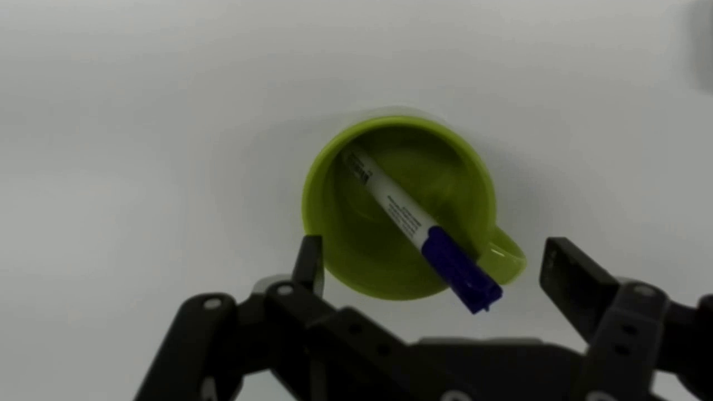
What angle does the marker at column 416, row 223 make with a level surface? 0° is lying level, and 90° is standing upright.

51°

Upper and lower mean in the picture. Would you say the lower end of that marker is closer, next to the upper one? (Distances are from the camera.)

yes

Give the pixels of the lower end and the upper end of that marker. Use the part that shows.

column 492, row 305 and column 345, row 147

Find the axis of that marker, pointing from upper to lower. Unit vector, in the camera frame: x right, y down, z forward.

(0.46, 0.56, -0.69)

